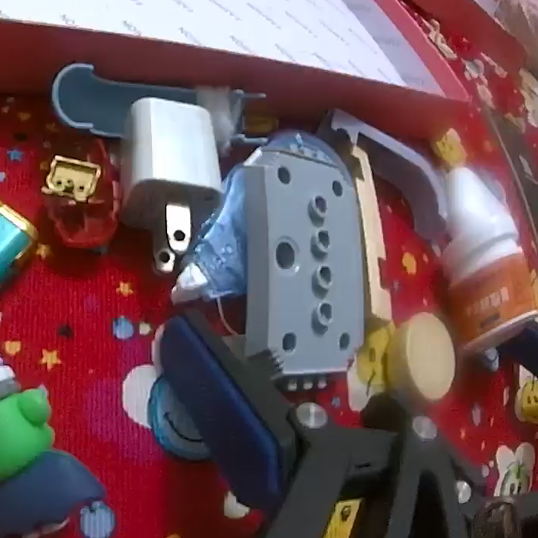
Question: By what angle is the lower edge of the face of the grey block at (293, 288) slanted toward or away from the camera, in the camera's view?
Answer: Toward by 12 degrees.

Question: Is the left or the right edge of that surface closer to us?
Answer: Left.

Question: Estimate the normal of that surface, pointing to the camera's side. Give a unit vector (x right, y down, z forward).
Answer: x=0.60, y=-0.19, z=-0.78

